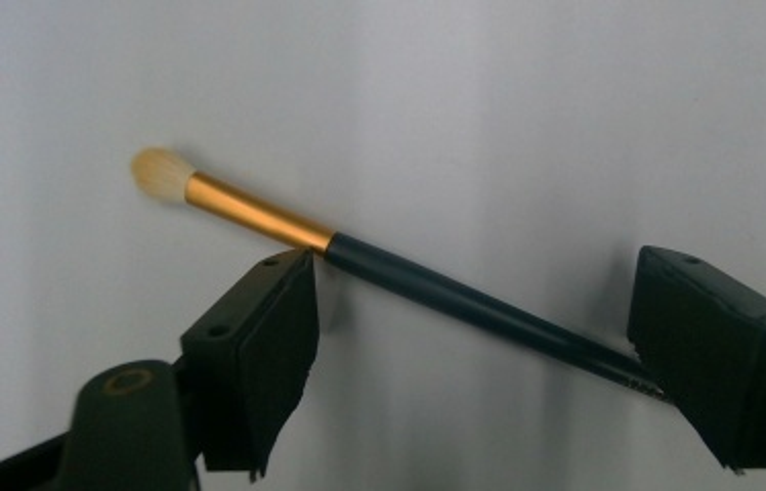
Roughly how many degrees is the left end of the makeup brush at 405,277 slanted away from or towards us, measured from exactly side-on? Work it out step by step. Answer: Ends: left 132,161; right 668,389
Axis, right to left (right, down, forward): [-0.91, -0.39, 0.10]
Result: 2° away from us
